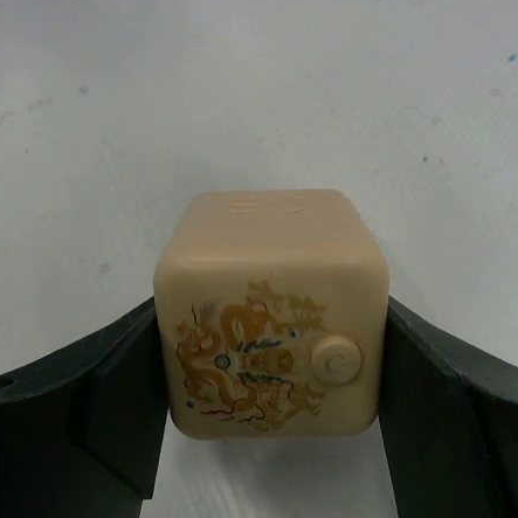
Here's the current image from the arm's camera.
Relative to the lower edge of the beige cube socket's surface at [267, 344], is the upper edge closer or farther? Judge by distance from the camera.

Closer

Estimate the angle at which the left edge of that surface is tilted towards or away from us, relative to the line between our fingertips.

2 degrees towards us

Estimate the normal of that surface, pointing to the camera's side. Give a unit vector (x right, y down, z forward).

(-0.01, 0.32, -0.95)

